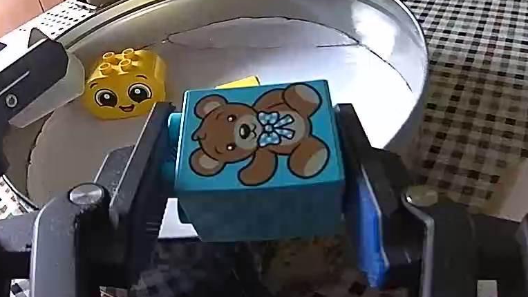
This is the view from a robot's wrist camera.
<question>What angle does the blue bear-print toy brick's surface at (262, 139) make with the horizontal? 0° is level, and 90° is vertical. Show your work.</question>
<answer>Normal (right, down, forward): [-0.06, -0.53, -0.85]
Up: [-0.17, -0.70, -0.69]
Result: 15 degrees</answer>
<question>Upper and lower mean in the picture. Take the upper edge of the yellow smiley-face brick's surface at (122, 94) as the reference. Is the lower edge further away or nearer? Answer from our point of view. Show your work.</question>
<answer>Normal (right, down, forward): [0.15, 0.64, -0.75]
Result: further away</answer>
